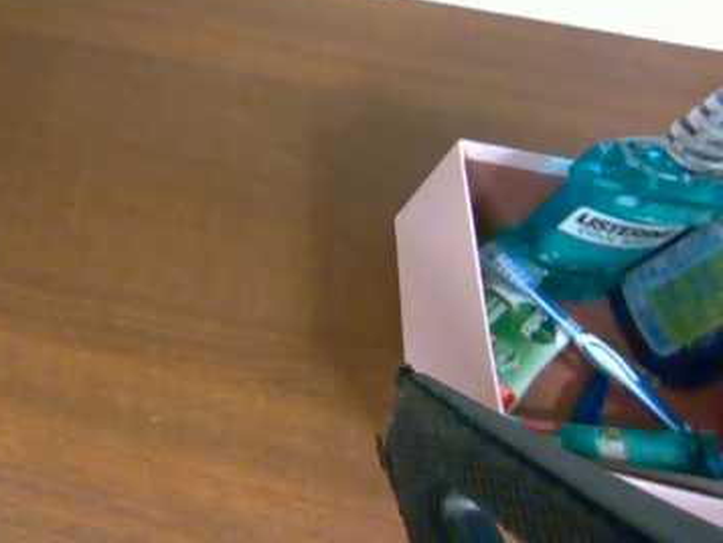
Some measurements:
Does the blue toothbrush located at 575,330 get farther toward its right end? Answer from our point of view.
Yes.
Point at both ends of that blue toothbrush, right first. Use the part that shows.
685,431 and 485,247
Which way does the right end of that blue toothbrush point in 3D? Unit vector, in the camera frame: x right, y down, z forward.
[0.68, 0.72, 0.14]
